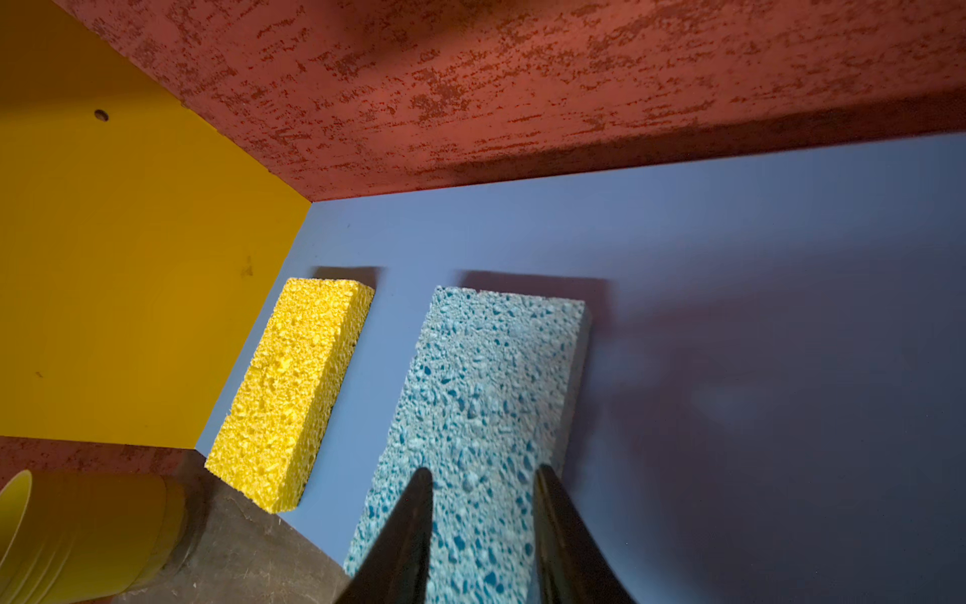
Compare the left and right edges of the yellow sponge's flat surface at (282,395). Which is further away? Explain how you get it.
Normal (right, down, forward): [-0.44, -0.38, -0.81]
Result: left
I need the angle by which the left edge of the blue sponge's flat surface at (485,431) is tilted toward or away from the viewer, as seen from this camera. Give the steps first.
Normal (right, down, forward): [-0.44, -0.40, -0.81]
Result: away by 26 degrees
